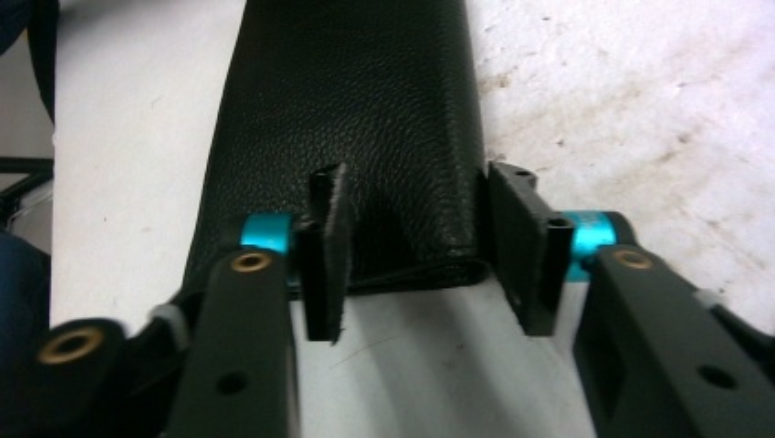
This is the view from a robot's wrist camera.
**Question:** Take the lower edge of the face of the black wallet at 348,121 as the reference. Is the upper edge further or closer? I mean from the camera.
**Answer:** further

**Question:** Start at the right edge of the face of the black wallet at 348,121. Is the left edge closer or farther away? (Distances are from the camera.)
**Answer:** farther away

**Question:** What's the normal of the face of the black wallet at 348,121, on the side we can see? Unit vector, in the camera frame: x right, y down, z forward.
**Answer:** x=-0.31, y=-0.42, z=-0.86

